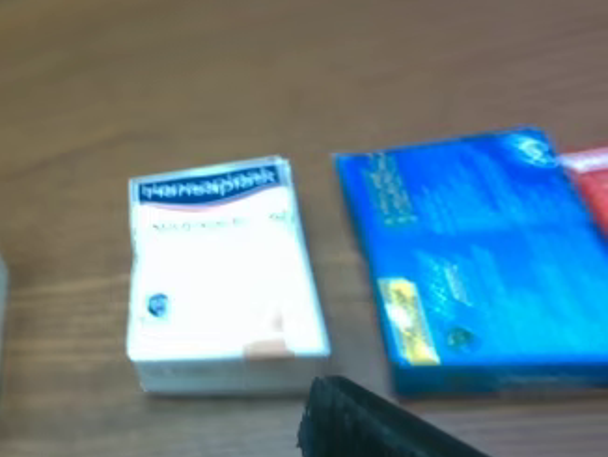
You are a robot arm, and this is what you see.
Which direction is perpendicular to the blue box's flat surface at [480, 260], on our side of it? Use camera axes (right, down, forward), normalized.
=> (-0.07, -0.61, -0.79)
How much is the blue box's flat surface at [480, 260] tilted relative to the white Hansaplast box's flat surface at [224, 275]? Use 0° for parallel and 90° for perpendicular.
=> 2 degrees
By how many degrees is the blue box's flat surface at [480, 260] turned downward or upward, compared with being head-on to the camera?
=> Upward by 36 degrees
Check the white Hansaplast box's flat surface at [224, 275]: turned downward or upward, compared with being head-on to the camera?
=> Upward
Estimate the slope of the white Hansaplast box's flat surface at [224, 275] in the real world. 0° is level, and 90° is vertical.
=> 1 degree
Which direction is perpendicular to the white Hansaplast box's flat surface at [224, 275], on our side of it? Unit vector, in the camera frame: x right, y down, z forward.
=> (-0.03, -0.61, -0.79)
